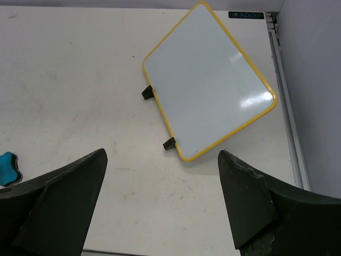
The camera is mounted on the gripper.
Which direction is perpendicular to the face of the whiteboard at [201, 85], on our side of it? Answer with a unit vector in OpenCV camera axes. [-0.63, -0.13, -0.76]
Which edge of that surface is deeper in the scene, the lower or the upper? The upper edge.
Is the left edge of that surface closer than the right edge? No.
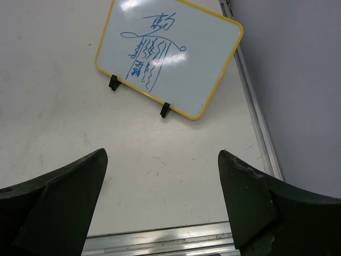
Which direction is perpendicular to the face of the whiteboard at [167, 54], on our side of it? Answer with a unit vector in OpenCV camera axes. [-0.33, 0.19, -0.92]
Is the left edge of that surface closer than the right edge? No.
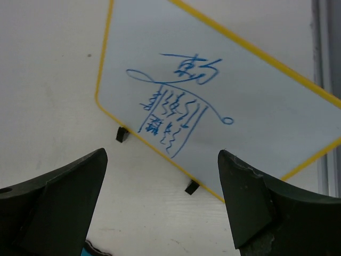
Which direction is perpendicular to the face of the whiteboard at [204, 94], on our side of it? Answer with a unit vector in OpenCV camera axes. [-0.48, 0.47, -0.74]
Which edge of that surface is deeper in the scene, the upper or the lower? The lower edge.
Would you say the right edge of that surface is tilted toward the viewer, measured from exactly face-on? Yes.
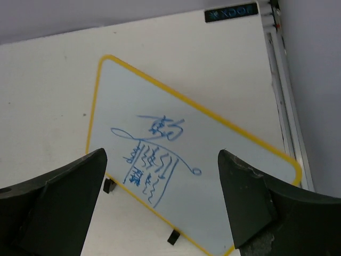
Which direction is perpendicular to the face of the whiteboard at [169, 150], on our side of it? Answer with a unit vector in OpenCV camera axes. [-0.49, 0.32, -0.81]
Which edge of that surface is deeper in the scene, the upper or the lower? The lower edge.
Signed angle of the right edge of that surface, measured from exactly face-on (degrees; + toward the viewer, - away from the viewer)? 33
